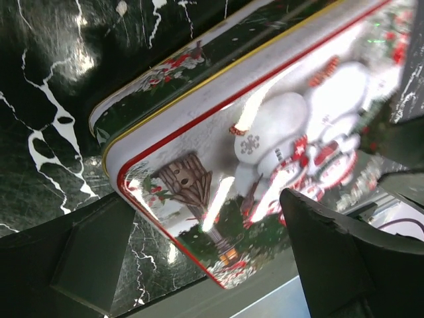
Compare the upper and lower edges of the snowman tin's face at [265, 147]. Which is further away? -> lower
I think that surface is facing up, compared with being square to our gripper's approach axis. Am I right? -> yes
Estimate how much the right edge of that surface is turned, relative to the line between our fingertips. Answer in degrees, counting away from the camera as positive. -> 27
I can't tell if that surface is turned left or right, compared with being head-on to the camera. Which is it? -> right
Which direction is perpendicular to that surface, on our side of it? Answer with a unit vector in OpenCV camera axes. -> [0.44, 0.52, -0.73]
